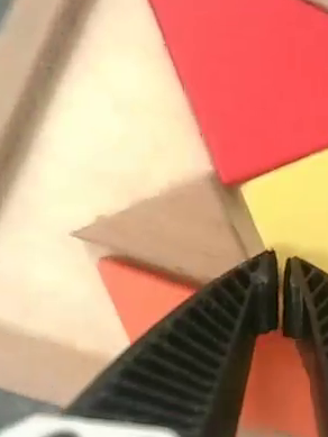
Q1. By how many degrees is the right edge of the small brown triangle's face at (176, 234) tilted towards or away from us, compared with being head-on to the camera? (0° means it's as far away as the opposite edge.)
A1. 7 degrees towards us

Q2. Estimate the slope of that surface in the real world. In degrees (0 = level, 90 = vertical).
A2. 1 degree

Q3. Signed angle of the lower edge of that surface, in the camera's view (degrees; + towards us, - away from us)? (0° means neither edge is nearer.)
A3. -7

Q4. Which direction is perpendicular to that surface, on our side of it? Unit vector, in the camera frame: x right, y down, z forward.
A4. [-0.14, 0.08, -0.99]

